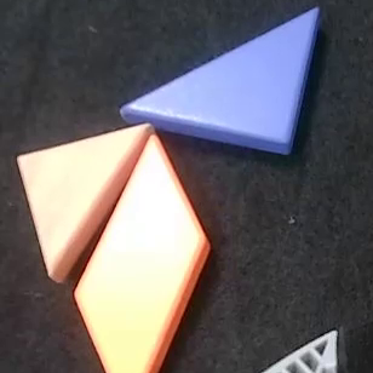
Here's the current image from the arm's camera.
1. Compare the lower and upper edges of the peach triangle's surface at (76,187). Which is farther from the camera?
upper
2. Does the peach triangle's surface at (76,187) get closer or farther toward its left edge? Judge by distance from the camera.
farther
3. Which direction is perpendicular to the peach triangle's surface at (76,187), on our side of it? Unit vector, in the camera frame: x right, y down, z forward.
(-0.18, -0.41, -0.89)
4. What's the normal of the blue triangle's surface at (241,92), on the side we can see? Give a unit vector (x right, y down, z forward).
(-0.20, -0.45, -0.87)
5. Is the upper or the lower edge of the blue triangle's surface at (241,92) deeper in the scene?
upper
